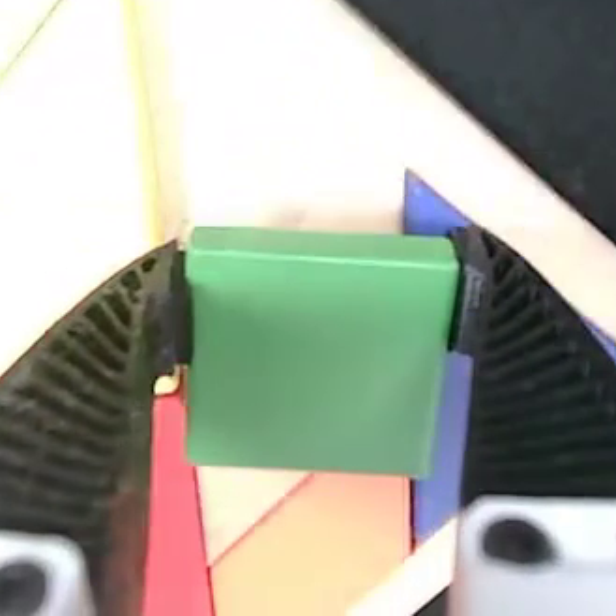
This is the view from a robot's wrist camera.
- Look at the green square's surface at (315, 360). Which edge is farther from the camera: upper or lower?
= the lower edge
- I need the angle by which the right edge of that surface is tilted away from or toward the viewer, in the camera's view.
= 2 degrees toward the viewer
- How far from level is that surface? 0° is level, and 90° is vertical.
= 5 degrees
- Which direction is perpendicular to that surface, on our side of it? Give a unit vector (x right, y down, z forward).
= (-0.03, 0.56, -0.83)
